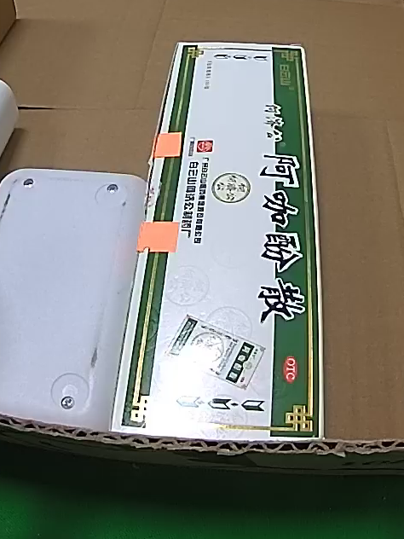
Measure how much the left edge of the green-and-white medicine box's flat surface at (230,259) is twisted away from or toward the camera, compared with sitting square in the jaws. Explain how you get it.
Normal (right, down, forward): (-0.05, -0.49, -0.87)
Line between the fingertips: (1.00, 0.00, 0.02)
Result: away from the camera by 4°

